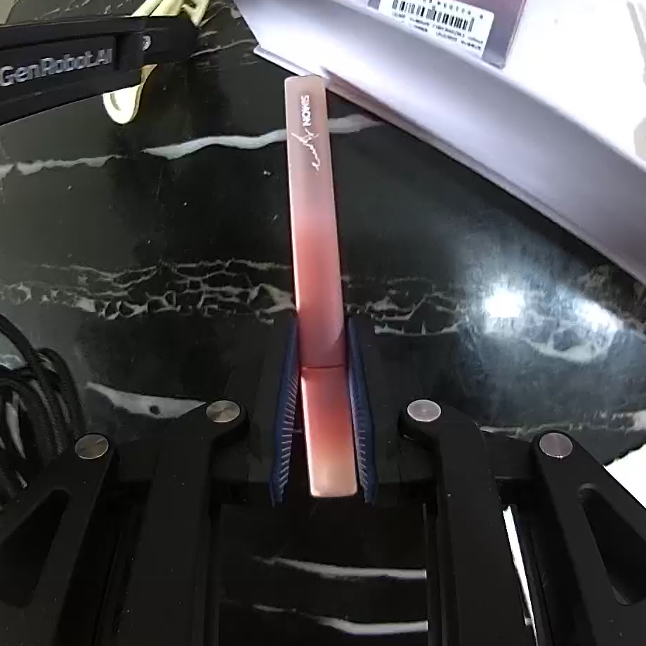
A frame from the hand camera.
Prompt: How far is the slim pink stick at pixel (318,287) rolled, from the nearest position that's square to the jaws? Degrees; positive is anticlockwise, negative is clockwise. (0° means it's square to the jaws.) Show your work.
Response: Ends: upper (305,76); lower (332,497)
Axis, lower to upper (right, down, forward): [-0.07, -1.00, -0.02]
Fingers: [0.00, -0.49, 0.87]
Result: 4

